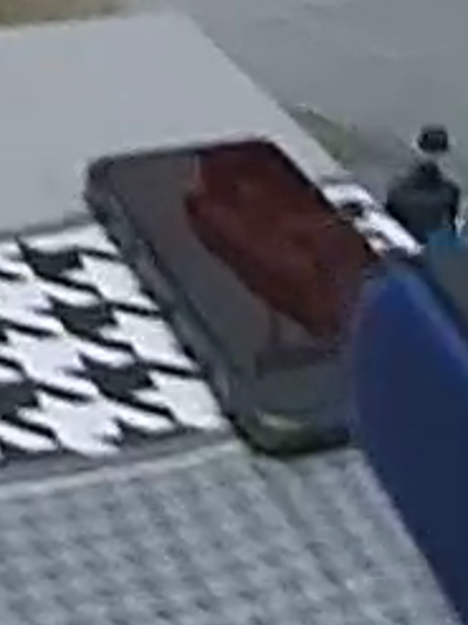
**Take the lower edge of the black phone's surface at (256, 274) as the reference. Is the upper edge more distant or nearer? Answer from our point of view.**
More distant

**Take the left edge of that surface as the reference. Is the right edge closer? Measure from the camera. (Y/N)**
N

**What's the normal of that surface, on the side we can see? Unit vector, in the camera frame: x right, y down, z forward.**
x=0.10, y=-0.82, z=-0.57

